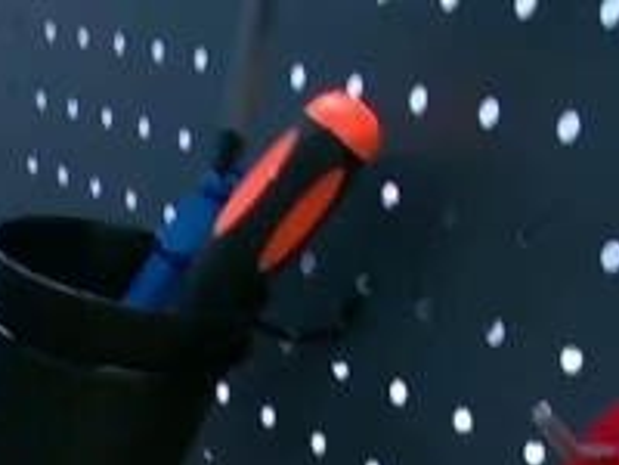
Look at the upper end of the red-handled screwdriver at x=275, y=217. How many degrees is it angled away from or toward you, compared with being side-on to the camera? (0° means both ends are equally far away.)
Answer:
Toward by 2°.
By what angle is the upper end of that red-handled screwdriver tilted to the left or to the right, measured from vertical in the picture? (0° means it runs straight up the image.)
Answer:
Right by 34°.
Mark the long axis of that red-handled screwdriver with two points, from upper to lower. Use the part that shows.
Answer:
x=357, y=98 and x=201, y=326
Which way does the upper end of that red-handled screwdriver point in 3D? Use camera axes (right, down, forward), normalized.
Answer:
[0.56, -0.83, -0.03]
